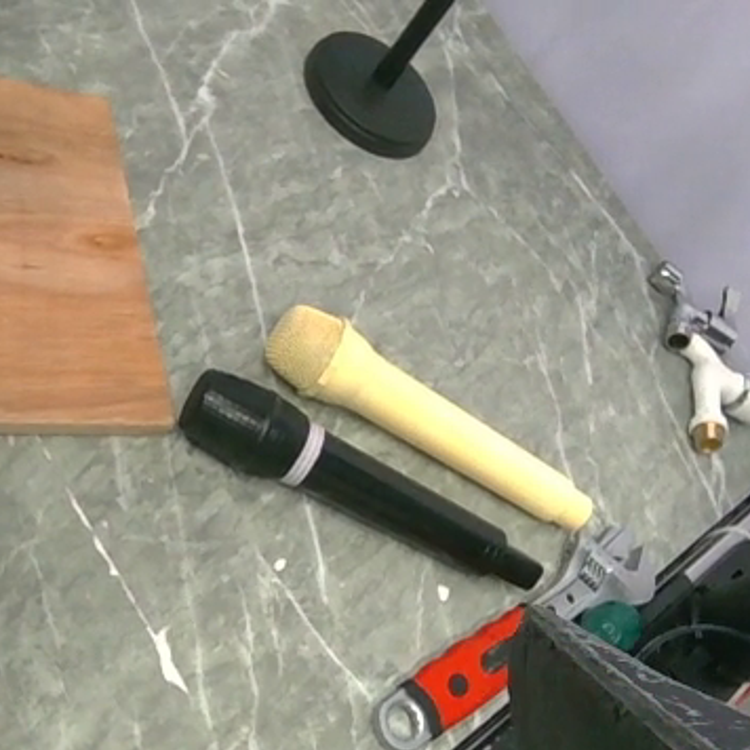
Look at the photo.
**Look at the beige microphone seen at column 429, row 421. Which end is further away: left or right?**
Right.

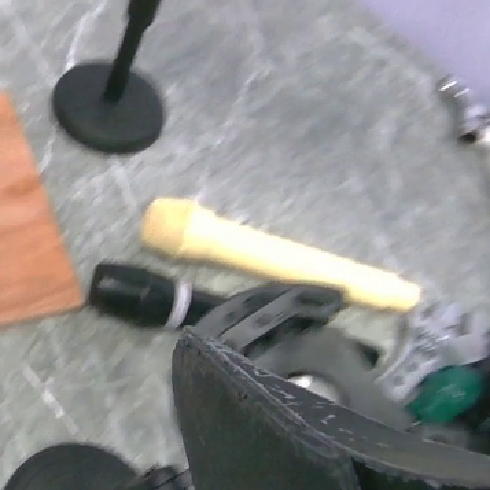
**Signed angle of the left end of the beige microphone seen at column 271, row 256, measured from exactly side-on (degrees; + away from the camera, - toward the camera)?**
-27

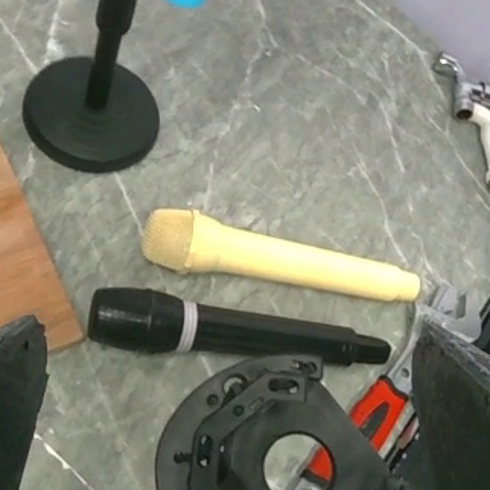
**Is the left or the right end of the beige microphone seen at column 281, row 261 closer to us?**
Left.

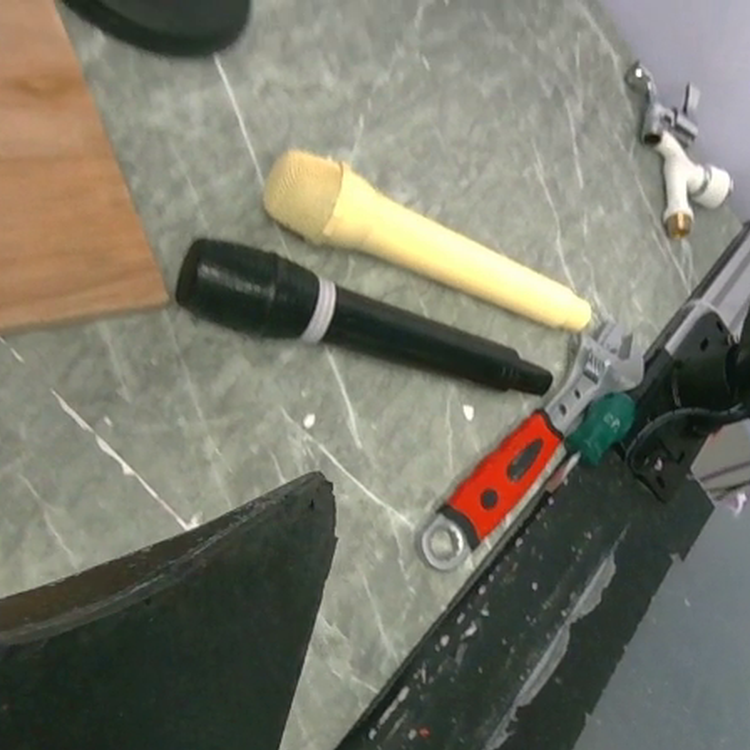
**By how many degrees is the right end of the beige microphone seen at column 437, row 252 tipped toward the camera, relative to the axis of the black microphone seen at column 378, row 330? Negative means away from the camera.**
0

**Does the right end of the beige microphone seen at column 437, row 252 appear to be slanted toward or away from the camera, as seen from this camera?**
Away.

